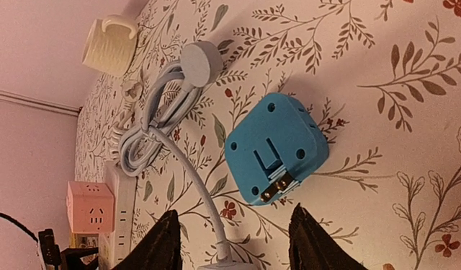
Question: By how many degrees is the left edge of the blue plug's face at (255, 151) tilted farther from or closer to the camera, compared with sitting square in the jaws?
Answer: 40 deg farther

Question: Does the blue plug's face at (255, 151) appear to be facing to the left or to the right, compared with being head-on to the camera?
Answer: Left

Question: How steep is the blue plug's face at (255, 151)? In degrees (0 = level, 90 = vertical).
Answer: 6 deg

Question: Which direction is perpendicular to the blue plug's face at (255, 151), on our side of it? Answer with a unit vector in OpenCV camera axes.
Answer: (-0.66, -0.15, -0.74)

